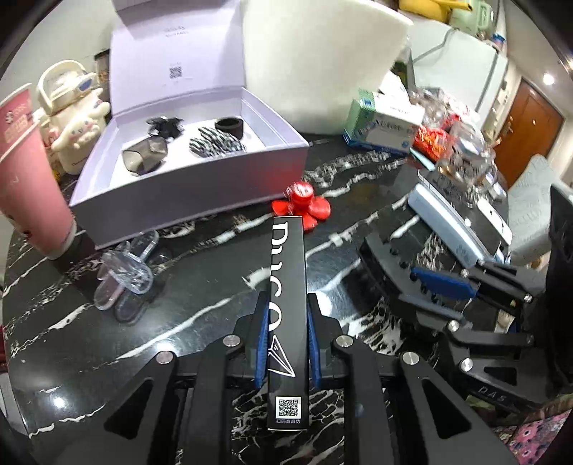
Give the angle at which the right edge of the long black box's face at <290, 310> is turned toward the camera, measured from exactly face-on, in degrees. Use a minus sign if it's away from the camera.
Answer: -1
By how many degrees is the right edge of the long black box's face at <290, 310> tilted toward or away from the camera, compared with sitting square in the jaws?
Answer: 1 deg toward the camera
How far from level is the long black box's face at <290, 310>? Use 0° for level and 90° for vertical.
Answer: 7 deg
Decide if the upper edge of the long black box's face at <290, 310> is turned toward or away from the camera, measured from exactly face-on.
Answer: away from the camera
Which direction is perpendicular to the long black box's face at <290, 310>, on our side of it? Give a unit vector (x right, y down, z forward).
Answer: (0.00, -0.60, -0.80)
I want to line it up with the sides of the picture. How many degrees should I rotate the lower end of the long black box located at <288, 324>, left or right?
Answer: 0 deg
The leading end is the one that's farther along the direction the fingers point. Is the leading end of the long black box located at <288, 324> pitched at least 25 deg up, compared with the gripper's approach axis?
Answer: yes
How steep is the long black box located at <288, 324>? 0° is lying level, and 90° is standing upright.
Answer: 1 deg
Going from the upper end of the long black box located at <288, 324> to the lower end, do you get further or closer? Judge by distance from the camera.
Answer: closer
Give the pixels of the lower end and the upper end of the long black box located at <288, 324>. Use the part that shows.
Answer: <289, 430> and <287, 216>
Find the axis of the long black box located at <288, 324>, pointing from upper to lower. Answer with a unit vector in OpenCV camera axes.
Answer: (0.00, 0.79, -0.61)
